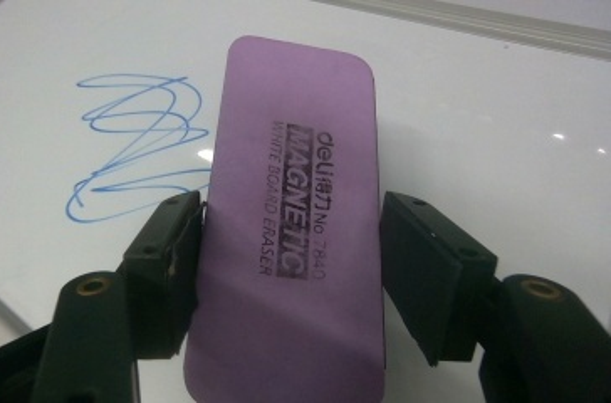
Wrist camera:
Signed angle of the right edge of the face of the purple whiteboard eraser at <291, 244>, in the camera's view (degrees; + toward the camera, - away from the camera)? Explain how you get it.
Normal (right, down, forward): (0.14, -0.31, -0.94)
Result: -6
